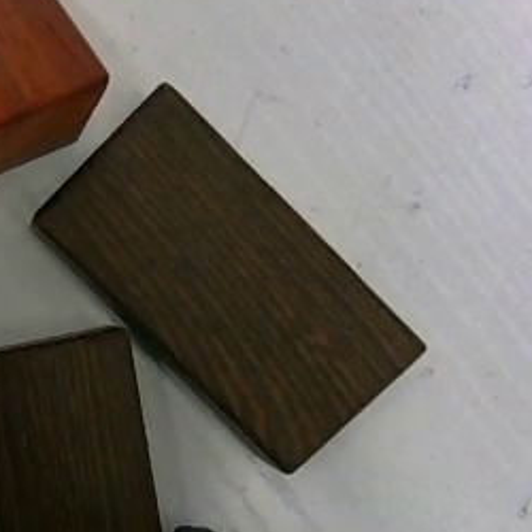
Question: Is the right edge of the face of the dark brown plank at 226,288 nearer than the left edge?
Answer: No.

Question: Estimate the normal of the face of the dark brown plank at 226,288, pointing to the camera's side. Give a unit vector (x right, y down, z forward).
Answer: x=0.29, y=-0.04, z=-0.96

